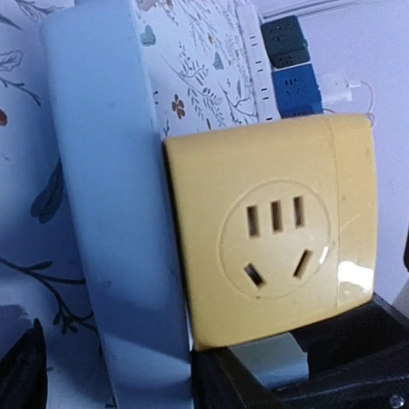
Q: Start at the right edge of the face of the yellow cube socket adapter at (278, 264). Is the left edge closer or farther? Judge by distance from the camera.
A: Closer
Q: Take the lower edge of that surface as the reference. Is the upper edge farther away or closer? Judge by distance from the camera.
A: Closer
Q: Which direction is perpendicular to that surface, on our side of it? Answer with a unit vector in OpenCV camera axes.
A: (0.14, 0.16, -0.98)
